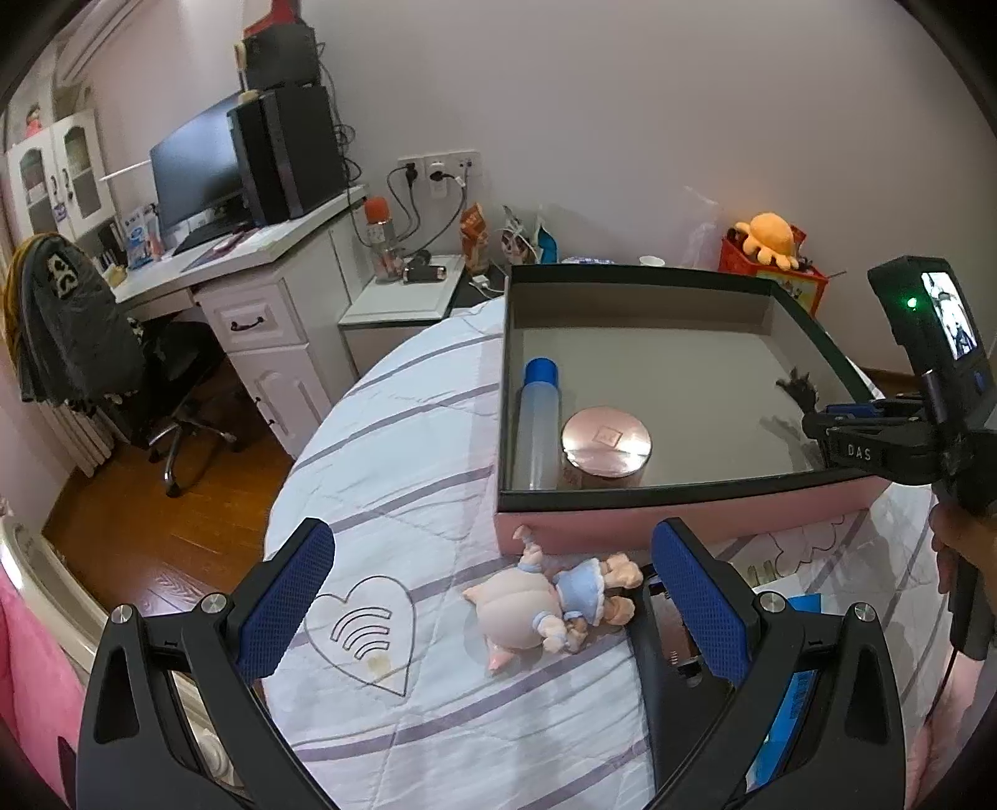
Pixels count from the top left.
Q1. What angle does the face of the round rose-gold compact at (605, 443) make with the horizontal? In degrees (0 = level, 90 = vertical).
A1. 3 deg

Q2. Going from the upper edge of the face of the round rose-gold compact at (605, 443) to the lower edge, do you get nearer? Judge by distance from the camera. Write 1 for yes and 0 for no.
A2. 1

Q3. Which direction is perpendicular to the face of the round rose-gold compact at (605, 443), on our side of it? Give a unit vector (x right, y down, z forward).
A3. [-0.08, -0.68, -0.73]

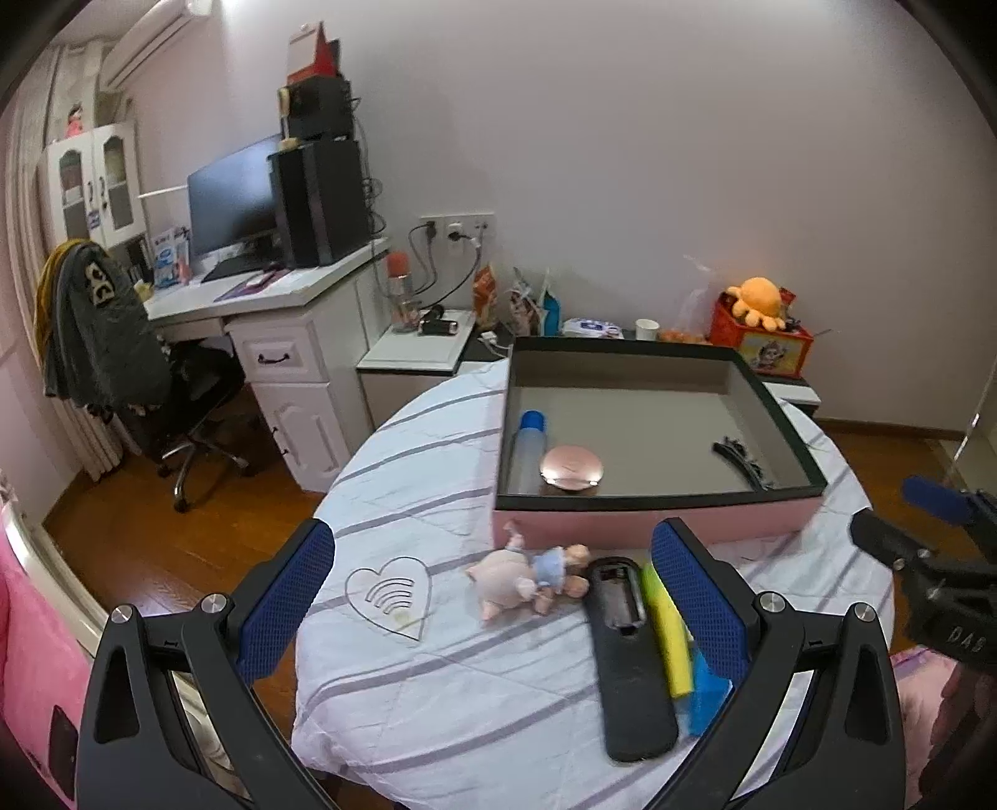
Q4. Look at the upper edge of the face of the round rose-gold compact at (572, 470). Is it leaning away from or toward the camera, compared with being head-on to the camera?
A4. Away

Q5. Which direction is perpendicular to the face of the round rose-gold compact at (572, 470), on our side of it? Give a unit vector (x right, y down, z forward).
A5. [-0.05, -0.79, -0.62]

